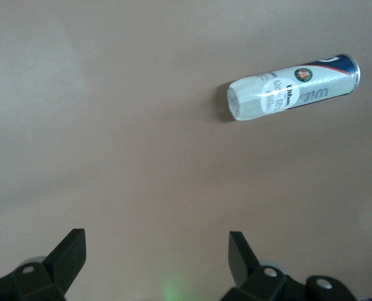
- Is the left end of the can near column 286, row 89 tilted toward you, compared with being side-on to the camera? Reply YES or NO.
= YES
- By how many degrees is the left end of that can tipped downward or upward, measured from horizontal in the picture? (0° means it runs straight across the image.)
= 15° down
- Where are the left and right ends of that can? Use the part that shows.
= column 228, row 105 and column 359, row 69
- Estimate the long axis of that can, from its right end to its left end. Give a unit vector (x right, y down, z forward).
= (-0.96, 0.26, -0.08)
